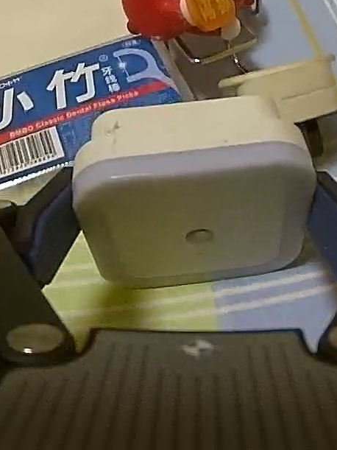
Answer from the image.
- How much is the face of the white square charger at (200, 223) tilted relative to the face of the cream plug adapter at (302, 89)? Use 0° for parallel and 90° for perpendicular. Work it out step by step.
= Normal (right, down, forward): (0.06, 0.82, -0.57)
Other normal: (0.21, -0.11, -0.97)
Result: 61°
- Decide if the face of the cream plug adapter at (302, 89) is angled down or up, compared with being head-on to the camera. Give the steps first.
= Normal (right, down, forward): (0.21, -0.11, -0.97)
Result: Up
